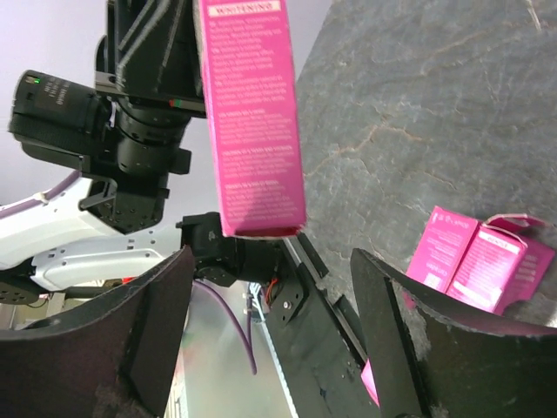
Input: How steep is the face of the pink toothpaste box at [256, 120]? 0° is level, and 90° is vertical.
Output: 64 deg
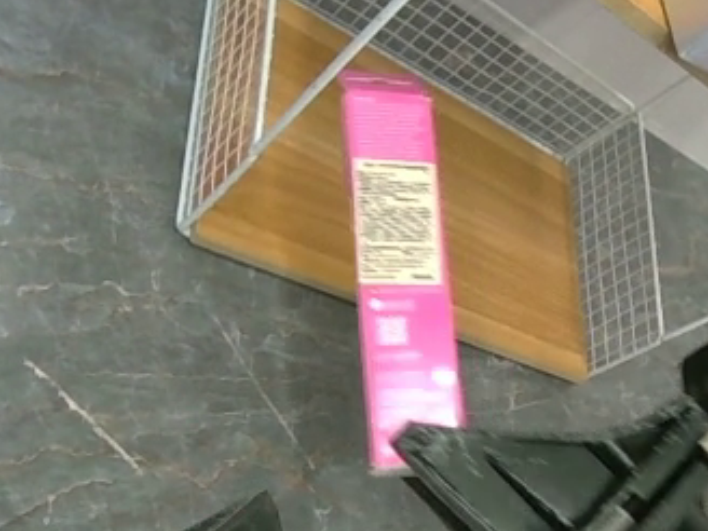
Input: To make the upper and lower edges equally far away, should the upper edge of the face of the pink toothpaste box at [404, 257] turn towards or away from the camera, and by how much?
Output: Turn it 19 deg towards the camera
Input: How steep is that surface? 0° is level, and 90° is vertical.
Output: 30 deg
